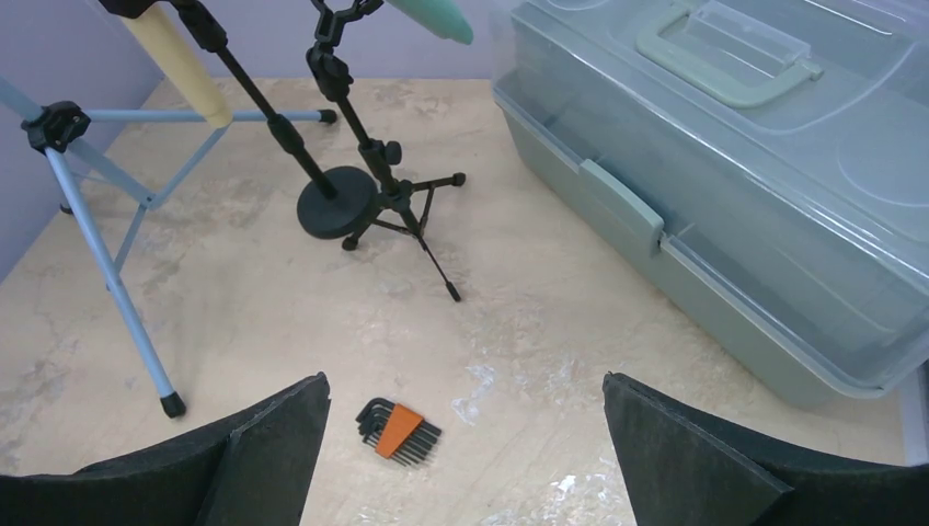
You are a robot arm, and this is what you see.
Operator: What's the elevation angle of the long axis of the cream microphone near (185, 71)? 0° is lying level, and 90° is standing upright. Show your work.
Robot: Ends: lower (225, 126); upper (137, 7)
Axis, upper to lower (right, down, forward): x=0.12, y=0.49, z=0.86
Up: x=-0.23, y=-0.49, z=-0.84
Result: 83°
